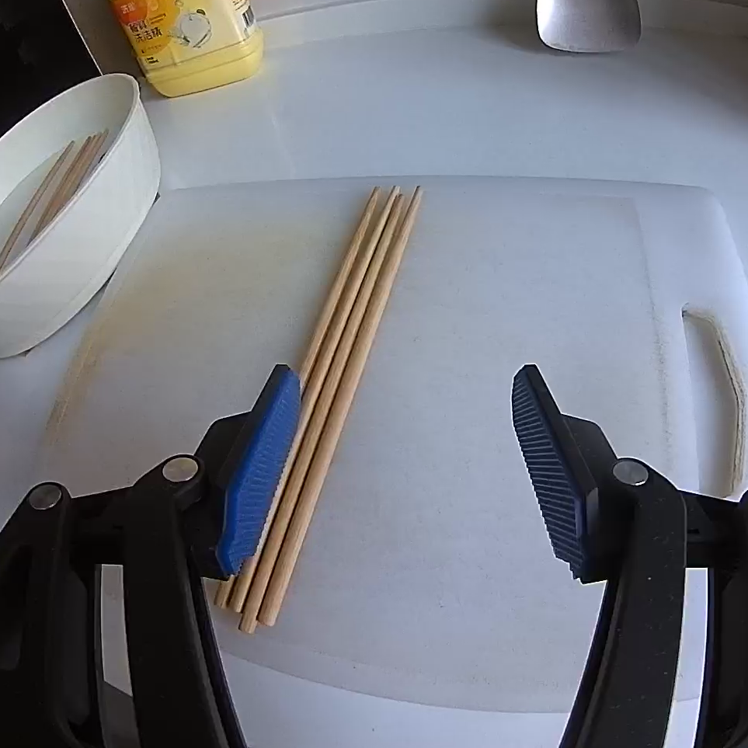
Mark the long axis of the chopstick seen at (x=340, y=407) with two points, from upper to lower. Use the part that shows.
(x=419, y=187) and (x=265, y=624)
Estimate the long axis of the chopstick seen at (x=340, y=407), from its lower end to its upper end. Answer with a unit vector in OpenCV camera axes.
(0.29, -0.89, 0.36)
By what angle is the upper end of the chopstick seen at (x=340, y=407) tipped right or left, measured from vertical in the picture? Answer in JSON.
{"direction": "right", "degrees": 19}
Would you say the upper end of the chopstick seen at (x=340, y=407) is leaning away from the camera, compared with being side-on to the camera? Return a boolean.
True
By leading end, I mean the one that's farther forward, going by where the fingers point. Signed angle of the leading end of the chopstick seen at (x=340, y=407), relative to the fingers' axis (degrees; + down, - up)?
-40
